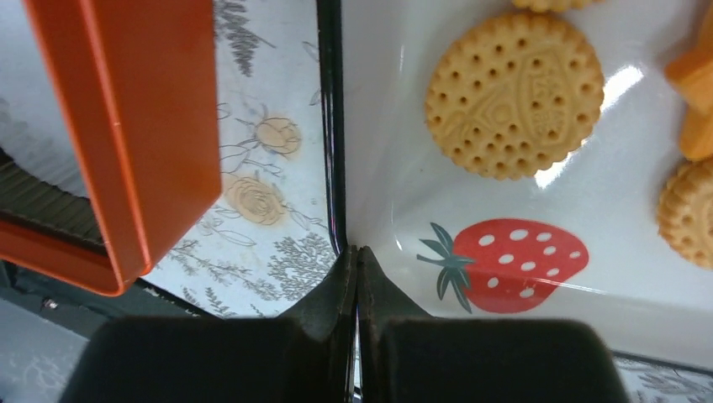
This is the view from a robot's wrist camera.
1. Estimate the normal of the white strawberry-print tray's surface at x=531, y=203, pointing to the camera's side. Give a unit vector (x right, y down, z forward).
(-0.23, 0.58, -0.78)
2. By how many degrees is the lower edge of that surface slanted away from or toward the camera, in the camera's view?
away from the camera by 36°
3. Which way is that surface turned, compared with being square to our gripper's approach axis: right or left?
left
